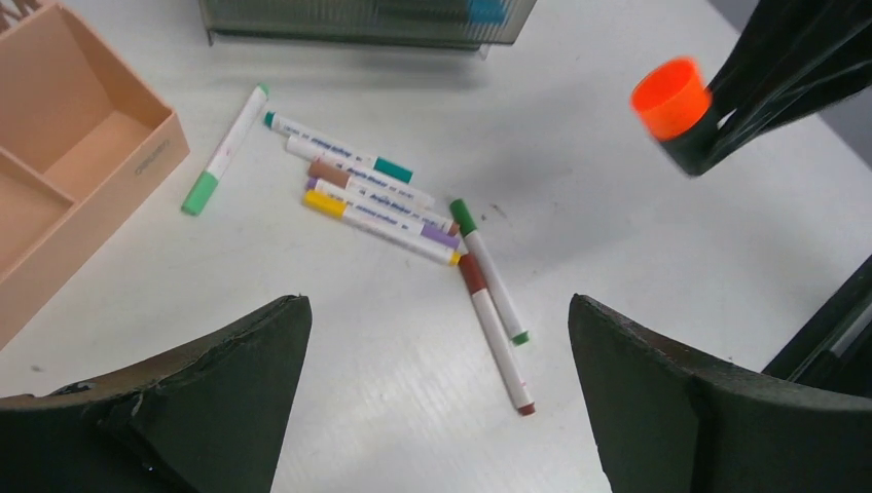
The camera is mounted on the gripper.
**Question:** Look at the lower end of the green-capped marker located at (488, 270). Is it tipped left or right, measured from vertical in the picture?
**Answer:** Right

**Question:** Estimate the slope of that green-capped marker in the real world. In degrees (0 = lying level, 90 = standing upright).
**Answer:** 1°

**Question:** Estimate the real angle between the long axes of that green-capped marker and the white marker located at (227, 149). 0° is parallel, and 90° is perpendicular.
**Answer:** 37°

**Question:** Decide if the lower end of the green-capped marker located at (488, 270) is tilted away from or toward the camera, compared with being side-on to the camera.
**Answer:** Toward the camera

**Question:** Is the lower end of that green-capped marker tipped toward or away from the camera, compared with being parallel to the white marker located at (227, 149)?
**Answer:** Away from the camera

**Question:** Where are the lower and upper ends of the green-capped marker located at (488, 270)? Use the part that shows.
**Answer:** (523, 343) and (455, 200)

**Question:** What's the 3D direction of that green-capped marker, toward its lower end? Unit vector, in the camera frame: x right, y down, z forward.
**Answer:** [0.38, 0.87, -0.31]

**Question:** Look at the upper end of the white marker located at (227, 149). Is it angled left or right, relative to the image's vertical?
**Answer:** Right

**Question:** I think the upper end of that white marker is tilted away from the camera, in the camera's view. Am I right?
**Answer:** Yes

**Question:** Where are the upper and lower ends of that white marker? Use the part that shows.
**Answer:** (266, 86) and (187, 213)

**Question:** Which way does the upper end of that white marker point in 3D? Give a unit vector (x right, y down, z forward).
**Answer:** [0.23, -0.84, 0.48]

